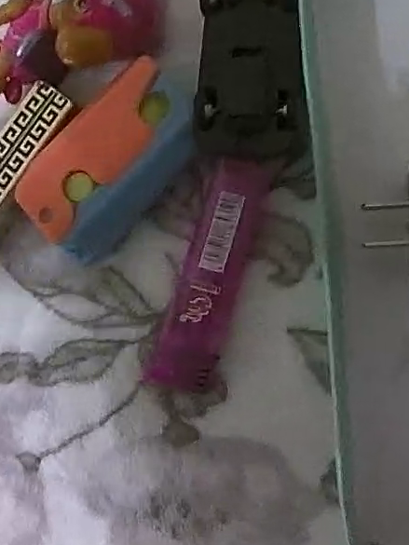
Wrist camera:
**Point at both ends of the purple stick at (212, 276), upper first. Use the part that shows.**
(248, 160) and (174, 390)

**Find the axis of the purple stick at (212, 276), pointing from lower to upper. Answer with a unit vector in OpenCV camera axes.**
x=0.30, y=-0.95, z=0.01

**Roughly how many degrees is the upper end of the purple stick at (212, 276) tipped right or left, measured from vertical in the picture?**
Right by 18°.

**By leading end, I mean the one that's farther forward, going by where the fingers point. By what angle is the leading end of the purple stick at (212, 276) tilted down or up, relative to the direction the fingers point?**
Up by 52°.

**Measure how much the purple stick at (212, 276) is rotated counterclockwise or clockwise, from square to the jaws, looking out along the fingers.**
Clockwise by 21°.

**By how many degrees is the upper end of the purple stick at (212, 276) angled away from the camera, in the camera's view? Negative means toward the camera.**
1

